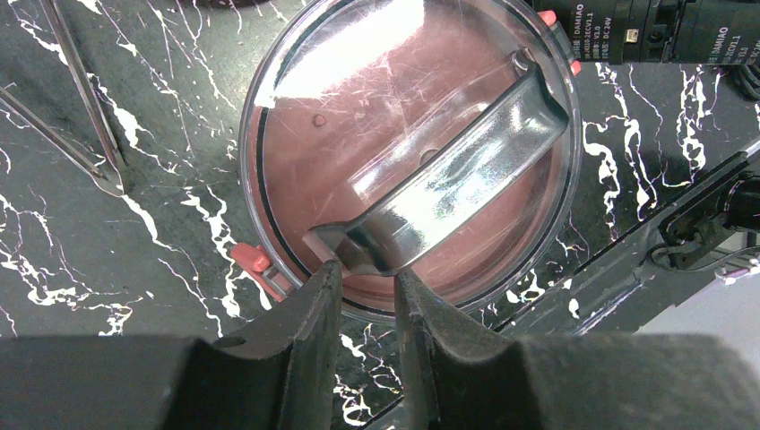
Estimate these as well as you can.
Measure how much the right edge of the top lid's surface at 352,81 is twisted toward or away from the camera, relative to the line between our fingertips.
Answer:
Away by 11 degrees.
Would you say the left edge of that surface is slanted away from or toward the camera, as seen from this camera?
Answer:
Toward.
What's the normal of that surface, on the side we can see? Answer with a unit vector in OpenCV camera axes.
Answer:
x=0.21, y=0.19, z=-0.96
